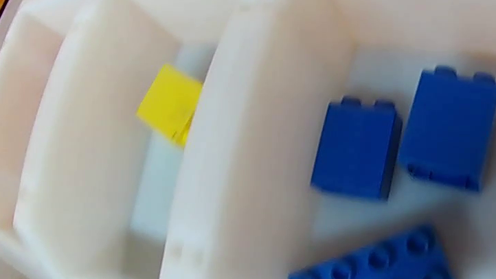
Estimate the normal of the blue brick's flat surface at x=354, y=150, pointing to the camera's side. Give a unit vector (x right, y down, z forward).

[-0.49, -0.30, -0.82]

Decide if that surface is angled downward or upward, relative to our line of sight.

Upward.

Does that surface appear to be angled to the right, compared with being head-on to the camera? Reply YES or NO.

NO

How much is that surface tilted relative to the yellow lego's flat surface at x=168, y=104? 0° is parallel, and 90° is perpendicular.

4 deg.

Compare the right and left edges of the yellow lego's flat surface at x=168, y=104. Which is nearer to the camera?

The right edge.

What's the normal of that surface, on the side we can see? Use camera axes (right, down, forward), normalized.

[-0.51, -0.24, -0.83]

